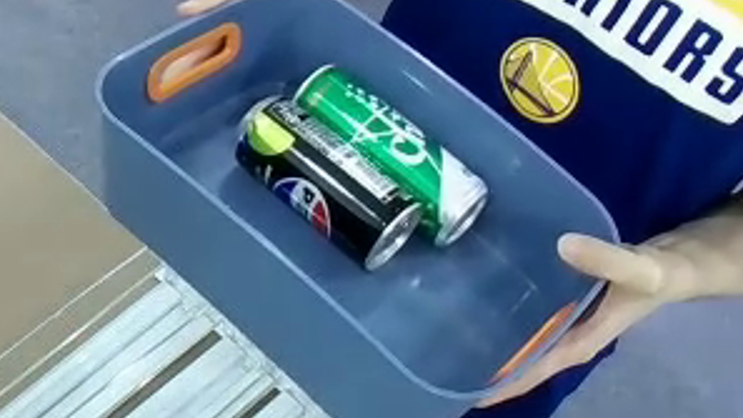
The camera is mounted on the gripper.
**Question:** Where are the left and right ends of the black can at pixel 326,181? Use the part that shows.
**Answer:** 246,119 and 403,245

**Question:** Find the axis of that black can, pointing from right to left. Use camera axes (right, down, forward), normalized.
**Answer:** [-0.75, -0.61, 0.26]

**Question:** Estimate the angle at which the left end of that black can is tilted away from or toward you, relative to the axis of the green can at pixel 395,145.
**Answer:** away from me by 5 degrees

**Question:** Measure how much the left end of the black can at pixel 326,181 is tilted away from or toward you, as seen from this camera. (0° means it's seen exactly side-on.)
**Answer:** away from me by 19 degrees

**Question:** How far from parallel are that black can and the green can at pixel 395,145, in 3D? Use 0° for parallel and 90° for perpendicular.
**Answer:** 5 degrees

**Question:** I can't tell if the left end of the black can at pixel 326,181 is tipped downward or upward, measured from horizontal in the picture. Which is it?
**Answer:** upward

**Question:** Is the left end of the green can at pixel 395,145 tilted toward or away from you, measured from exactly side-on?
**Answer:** away from me

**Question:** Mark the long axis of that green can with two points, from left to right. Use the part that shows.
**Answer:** 309,76 and 477,217

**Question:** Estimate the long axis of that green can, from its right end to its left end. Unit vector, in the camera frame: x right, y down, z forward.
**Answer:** [-0.74, -0.65, 0.18]

